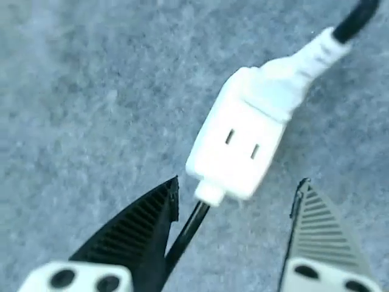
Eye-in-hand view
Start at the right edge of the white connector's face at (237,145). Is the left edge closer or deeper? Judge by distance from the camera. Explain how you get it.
Normal (right, down, forward): [0.10, 0.07, -0.99]
Result: Closer.
